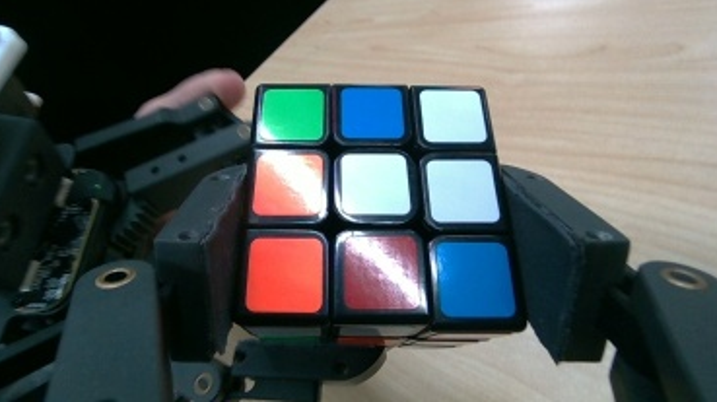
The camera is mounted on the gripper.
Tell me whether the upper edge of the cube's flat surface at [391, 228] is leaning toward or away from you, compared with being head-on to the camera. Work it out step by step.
Normal (right, down, forward): (0.05, -0.37, -0.93)
Result: away from me

